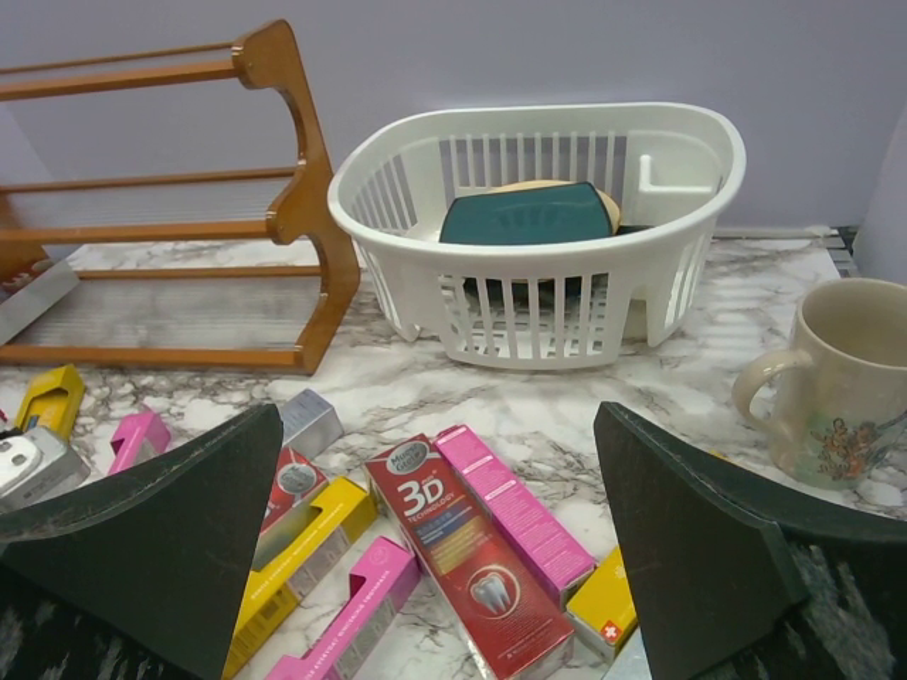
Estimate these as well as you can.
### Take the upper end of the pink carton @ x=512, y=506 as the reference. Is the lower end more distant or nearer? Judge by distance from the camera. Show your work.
Ends: lower x=581, y=591; upper x=448, y=427
Axis, upper to lower (right, down, forward): [0.51, 0.51, -0.69]
Result: Nearer

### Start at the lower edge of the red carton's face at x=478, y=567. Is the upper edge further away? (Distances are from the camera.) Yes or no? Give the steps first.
Normal (right, down, forward): [-0.12, -0.78, -0.61]
Result: Yes

